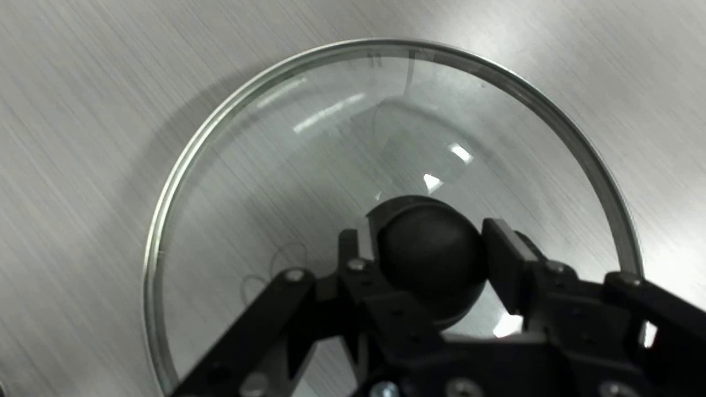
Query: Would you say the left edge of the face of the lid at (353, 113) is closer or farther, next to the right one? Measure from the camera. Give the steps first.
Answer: Normal (right, down, forward): x=0.14, y=-0.04, z=-0.99
Result: closer
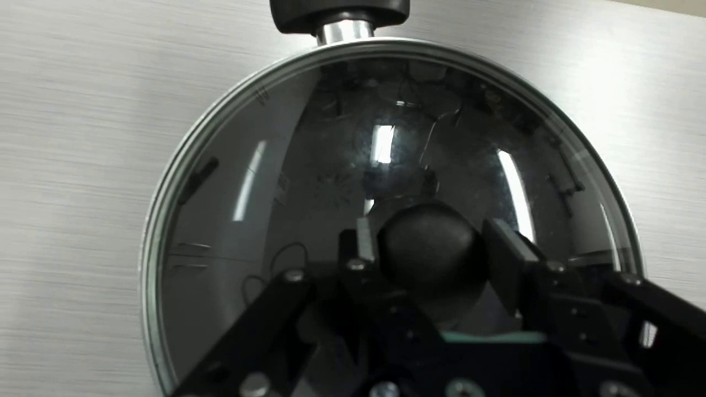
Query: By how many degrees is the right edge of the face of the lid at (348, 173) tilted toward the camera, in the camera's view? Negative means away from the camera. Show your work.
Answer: Normal (right, down, forward): x=-0.01, y=-0.11, z=-0.99
Result: 1
